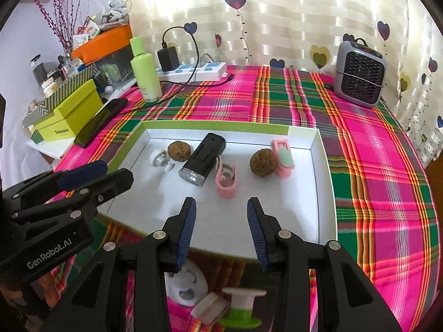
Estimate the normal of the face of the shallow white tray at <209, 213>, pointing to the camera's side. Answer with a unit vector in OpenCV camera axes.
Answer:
(-0.12, -0.61, -0.79)
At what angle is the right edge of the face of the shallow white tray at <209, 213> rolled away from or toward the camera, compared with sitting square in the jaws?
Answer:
Toward by 7 degrees.
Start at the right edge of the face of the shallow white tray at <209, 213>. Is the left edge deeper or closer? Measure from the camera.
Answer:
Deeper.
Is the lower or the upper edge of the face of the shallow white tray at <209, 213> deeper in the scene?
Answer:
Upper.
